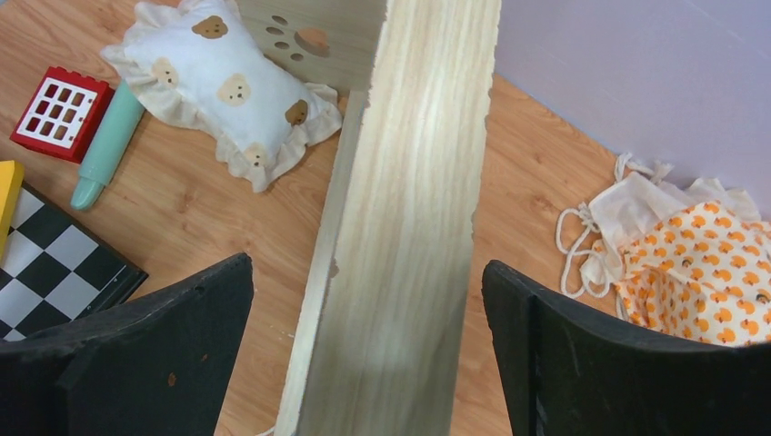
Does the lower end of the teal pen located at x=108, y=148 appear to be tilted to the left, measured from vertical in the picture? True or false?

true

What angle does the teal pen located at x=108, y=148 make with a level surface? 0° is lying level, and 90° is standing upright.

3 degrees

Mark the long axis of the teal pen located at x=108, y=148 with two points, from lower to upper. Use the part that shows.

x=78, y=210 and x=137, y=88

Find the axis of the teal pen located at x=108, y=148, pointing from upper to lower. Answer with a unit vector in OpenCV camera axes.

x=-0.29, y=0.93, z=-0.20

